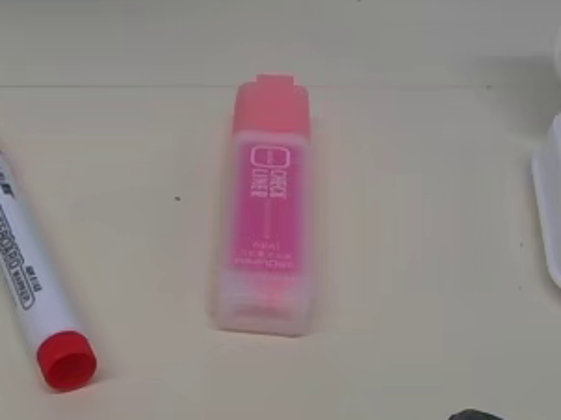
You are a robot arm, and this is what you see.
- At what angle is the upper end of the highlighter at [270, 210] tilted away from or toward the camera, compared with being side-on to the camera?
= 56 degrees away from the camera
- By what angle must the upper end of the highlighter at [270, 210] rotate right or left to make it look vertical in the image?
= turn it 2 degrees left
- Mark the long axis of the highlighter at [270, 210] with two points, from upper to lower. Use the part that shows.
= [275, 76] and [265, 334]
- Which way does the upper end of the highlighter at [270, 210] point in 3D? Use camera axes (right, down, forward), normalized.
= (0.01, -0.59, 0.81)
